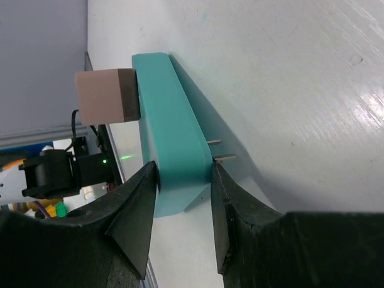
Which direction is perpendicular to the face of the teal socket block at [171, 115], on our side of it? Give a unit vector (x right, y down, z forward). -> x=0.10, y=-0.66, z=-0.74
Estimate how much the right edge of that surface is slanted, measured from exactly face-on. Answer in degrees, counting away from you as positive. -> 4
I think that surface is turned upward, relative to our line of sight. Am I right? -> Yep.
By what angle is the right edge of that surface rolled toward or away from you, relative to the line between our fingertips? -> 7° away.
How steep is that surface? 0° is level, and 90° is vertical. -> 82°.
